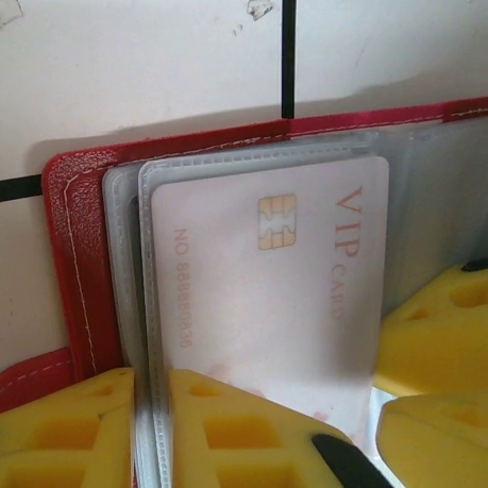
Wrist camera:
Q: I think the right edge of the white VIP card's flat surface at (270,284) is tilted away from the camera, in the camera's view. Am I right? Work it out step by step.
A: Normal (right, down, forward): x=0.48, y=0.27, z=-0.83
Result: Yes.
